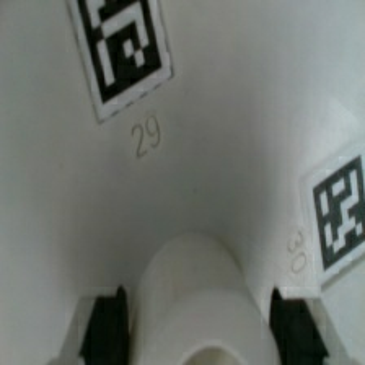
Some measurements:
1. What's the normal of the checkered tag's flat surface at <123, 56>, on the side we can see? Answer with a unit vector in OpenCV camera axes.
[0.15, 0.18, -0.97]
